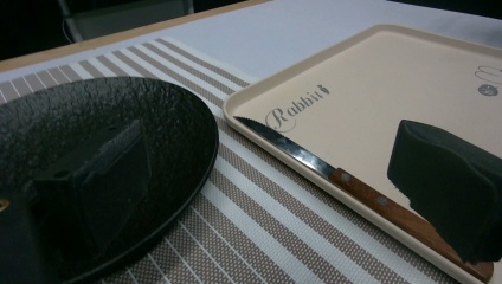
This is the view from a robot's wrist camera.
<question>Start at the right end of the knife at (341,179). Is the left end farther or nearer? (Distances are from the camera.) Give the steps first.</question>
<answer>Ends: left (237,114); right (492,275)
Axis, right to left (right, down, forward): [-0.68, -0.47, 0.56]
Result: Farther</answer>
